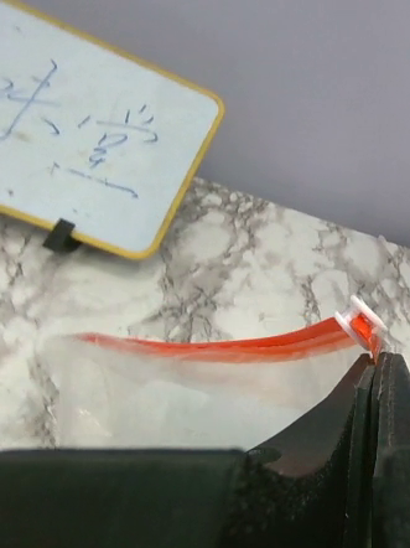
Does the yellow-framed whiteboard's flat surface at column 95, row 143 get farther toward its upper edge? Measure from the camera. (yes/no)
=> yes
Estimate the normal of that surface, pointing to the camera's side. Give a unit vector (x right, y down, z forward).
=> (0.01, -0.33, -0.94)
